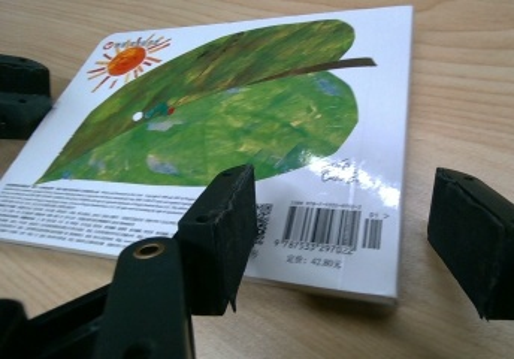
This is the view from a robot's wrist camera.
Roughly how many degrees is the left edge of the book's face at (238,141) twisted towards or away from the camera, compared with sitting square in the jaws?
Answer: 11° away.
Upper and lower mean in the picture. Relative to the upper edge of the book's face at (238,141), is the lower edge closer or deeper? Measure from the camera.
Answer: Closer.
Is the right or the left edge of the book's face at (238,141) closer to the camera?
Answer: Right.
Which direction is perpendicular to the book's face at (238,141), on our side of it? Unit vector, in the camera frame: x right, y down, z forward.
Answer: [-0.34, -0.51, -0.80]
